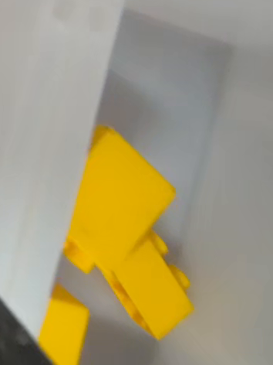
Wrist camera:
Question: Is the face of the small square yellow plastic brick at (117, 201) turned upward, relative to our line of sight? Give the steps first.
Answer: Normal (right, down, forward): (0.55, 0.22, -0.81)
Result: No.

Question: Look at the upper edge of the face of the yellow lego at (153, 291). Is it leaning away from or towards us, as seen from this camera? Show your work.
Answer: Normal (right, down, forward): (0.56, 0.22, -0.80)
Result: Towards.

